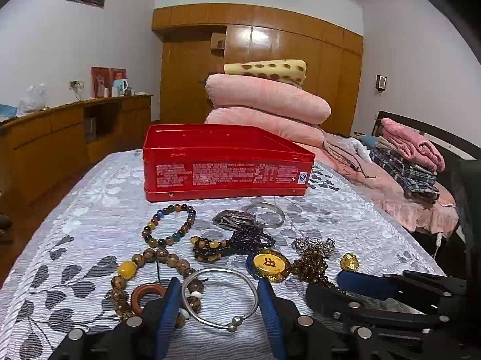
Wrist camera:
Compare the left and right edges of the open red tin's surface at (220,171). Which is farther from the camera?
the right edge

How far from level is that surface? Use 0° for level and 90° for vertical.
89 degrees

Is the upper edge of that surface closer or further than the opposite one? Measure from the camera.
closer

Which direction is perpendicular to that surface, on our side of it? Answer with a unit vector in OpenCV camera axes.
[0.35, 0.39, -0.85]

